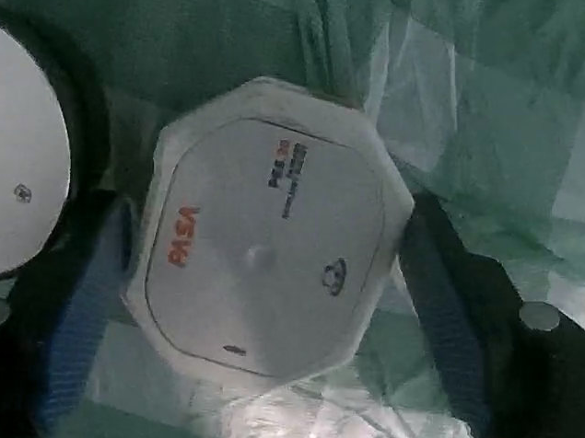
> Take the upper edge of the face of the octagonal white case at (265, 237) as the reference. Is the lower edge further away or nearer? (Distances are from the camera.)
Further away
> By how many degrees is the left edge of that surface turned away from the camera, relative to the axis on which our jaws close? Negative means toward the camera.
2
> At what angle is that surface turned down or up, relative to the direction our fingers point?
Up by 12°
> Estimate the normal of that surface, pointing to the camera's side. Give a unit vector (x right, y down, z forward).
[0.02, 0.32, -0.95]
